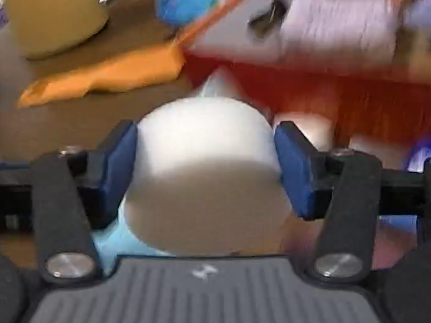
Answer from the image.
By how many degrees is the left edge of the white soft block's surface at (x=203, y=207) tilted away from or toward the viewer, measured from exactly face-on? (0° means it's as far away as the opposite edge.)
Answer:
2° toward the viewer
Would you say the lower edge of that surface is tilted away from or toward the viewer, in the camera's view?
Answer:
Away from the viewer
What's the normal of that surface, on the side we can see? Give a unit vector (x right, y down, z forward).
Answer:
x=0.05, y=0.61, z=-0.79
